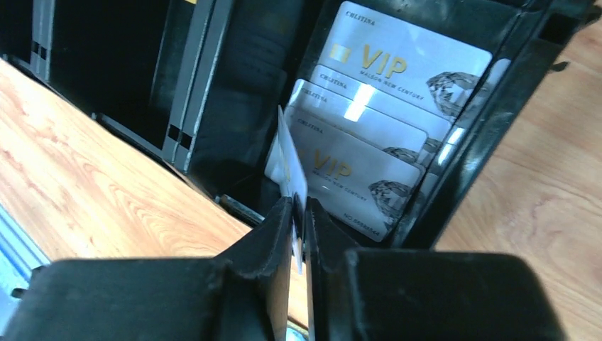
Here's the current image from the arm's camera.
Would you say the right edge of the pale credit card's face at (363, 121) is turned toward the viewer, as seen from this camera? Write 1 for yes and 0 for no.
1
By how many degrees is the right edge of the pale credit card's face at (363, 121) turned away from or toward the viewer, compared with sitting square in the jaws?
24° toward the viewer
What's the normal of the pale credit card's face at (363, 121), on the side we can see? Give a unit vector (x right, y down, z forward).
x=-0.40, y=0.15, z=-0.90
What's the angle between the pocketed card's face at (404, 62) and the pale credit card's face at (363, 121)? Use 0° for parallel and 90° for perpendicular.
1°
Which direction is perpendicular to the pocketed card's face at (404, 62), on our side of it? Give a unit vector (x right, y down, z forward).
x=-0.41, y=0.15, z=-0.90
